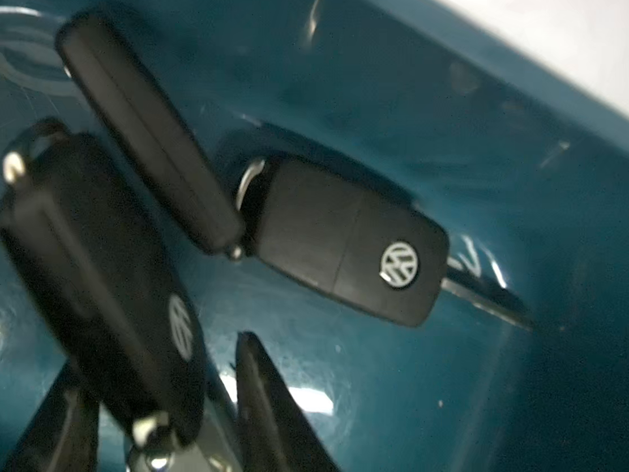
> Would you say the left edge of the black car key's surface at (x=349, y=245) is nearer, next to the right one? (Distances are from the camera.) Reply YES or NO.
YES
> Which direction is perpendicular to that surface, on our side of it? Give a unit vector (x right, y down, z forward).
(0.47, 0.21, -0.85)
